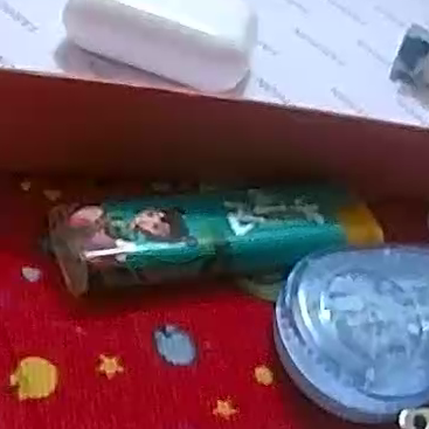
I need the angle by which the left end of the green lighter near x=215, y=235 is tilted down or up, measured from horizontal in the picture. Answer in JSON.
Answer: {"direction": "down", "degrees": 7}
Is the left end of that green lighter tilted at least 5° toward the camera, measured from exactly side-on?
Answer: yep
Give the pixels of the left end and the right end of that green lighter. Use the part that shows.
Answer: x=50, y=256 and x=378, y=216
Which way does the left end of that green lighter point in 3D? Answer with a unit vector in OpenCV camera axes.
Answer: x=-0.88, y=0.10, z=-0.47
